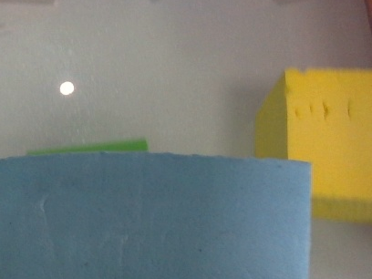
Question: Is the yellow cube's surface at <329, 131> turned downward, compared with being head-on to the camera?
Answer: No.

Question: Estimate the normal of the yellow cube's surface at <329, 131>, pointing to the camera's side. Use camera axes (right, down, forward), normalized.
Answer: (0.07, -0.31, -0.95)

